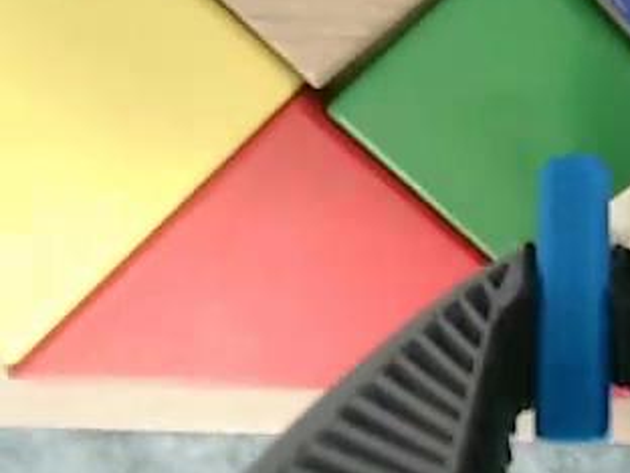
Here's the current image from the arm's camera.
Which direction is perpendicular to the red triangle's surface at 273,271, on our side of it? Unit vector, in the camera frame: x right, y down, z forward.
x=-0.26, y=0.52, z=-0.82
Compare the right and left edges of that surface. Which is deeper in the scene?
left
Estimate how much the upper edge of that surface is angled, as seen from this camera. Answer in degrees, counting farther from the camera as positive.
-35
